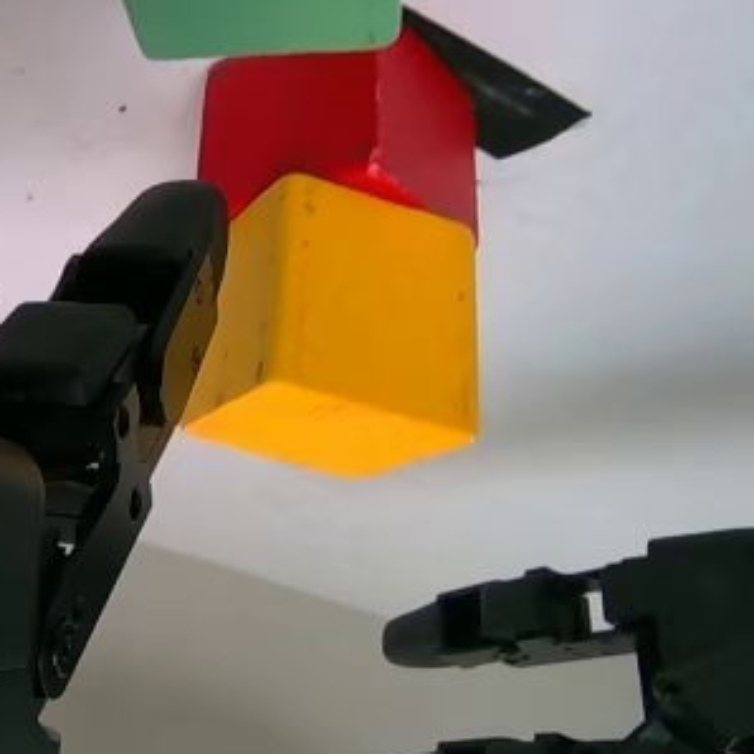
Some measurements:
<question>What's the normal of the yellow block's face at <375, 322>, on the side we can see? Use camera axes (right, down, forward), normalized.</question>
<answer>(0.54, -0.25, -0.80)</answer>
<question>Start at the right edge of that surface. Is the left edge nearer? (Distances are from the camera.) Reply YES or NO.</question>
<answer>YES</answer>
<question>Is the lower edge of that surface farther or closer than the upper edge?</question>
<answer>Closer</answer>
